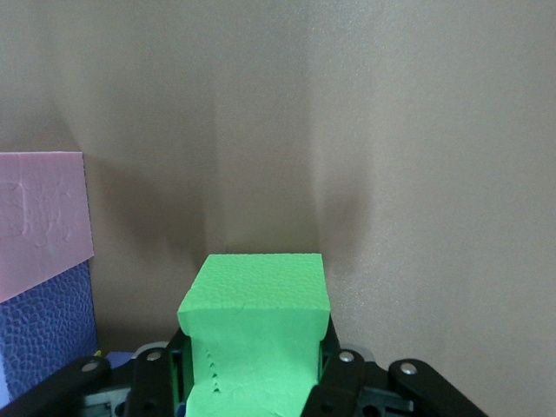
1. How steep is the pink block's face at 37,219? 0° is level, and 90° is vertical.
90°
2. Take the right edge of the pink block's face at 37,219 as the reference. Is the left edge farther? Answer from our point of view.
no
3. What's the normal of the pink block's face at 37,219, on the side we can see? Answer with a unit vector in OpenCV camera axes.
x=1.00, y=0.00, z=-0.09
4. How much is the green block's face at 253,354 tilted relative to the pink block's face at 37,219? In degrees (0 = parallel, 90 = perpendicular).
89°
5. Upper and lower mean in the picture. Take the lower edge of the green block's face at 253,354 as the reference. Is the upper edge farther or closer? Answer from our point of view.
closer
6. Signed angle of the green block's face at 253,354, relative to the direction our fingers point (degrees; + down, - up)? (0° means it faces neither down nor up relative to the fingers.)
6
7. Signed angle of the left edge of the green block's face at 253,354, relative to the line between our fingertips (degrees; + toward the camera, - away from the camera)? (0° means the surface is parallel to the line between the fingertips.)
-3
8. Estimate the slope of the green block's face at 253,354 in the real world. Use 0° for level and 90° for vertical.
1°
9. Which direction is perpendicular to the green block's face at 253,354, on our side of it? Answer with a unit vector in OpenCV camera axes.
x=-0.07, y=0.18, z=-0.98
